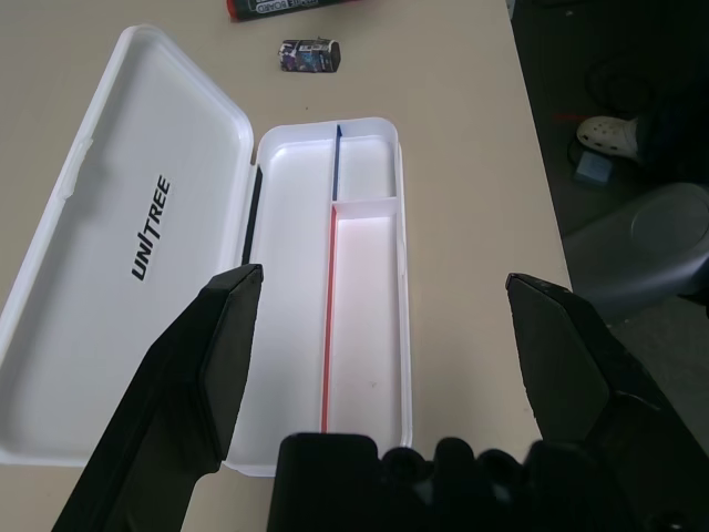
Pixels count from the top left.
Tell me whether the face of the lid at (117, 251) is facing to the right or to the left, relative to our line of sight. Right.
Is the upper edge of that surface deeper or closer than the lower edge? Deeper.
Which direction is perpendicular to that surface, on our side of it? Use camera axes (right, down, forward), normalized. (0.88, -0.20, -0.44)
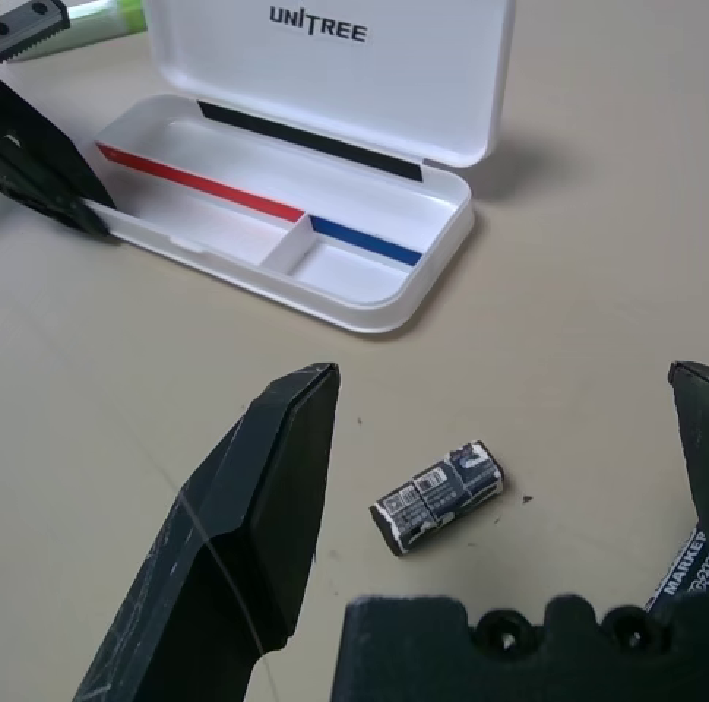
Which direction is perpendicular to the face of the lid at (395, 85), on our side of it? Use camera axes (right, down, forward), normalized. (-0.57, 0.50, -0.66)
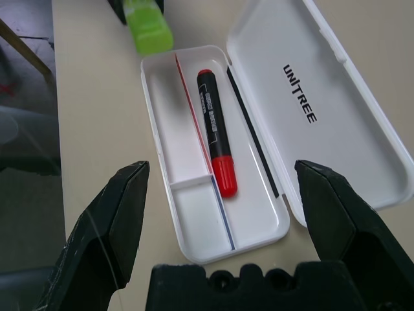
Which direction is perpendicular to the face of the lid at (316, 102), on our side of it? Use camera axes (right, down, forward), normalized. (-0.88, 0.03, -0.48)
